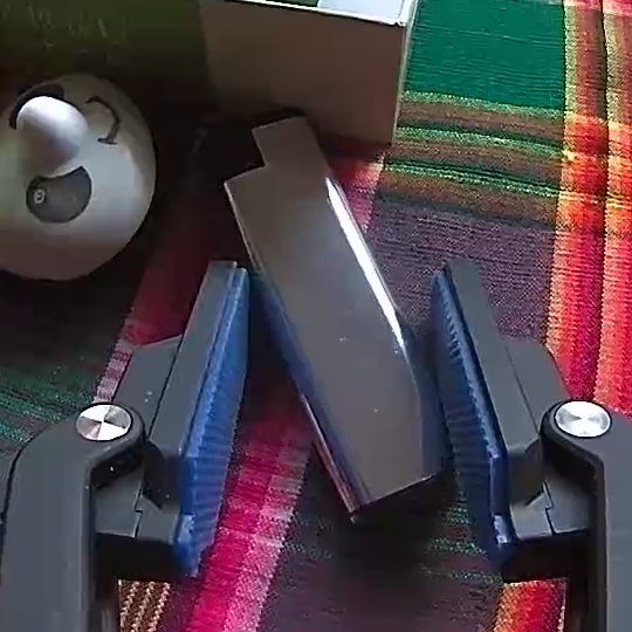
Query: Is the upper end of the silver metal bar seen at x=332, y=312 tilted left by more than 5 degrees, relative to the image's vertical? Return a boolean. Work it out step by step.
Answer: Ends: upper x=265, y=124; lower x=402, y=498
Result: true
